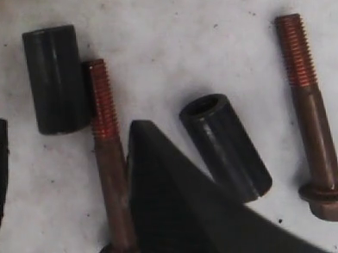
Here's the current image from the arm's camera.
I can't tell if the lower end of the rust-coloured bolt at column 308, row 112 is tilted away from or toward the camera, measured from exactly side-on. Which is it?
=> Away.
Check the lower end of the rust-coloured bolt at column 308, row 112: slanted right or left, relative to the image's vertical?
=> Right.
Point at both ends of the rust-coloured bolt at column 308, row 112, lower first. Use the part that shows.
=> column 325, row 220 and column 292, row 14
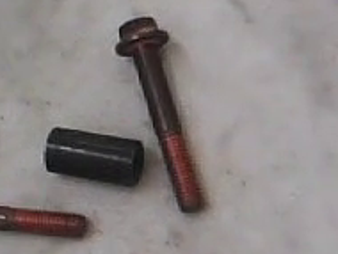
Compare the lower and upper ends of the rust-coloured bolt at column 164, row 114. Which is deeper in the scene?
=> Upper.
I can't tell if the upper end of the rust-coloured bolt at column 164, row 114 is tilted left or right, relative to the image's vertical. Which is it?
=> Left.
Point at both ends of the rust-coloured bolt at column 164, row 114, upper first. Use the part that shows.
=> column 133, row 19 and column 195, row 212
